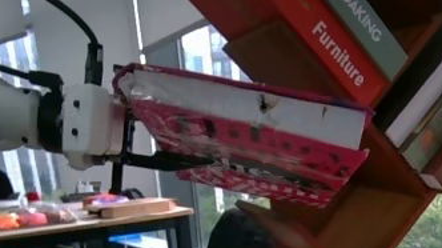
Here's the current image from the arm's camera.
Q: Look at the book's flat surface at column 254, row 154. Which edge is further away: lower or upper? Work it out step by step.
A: Normal (right, down, forward): [-0.30, 0.87, -0.39]
Result: Lower
